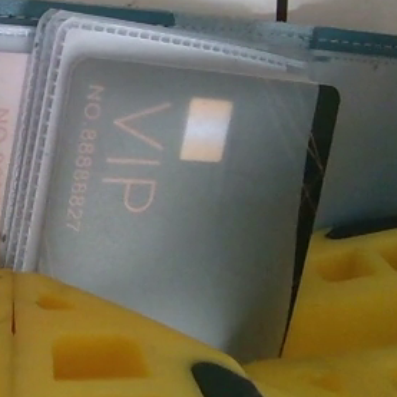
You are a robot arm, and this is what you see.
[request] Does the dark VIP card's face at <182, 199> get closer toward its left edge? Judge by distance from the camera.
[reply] Yes.
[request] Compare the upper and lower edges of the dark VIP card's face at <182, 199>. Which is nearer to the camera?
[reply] Upper.
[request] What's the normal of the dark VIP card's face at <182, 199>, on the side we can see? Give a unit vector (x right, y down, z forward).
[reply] (0.62, 0.32, -0.71)
